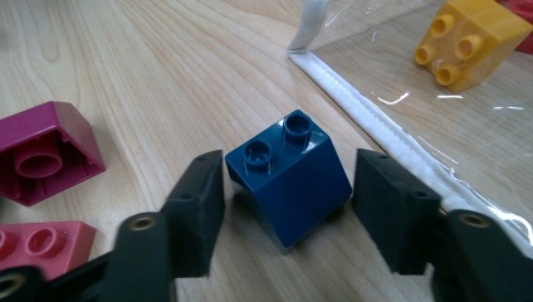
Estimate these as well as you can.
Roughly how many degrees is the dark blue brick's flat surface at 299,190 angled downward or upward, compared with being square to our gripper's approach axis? Up by 8 deg
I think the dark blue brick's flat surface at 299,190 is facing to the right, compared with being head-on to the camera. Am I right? Yes
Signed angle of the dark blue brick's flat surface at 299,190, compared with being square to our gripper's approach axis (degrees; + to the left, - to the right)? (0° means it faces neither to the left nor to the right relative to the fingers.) -26
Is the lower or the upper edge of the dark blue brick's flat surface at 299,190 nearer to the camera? Upper
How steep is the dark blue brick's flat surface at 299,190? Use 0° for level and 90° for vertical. 48 deg
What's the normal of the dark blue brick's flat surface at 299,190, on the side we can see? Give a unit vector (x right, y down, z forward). (0.45, 0.15, -0.88)
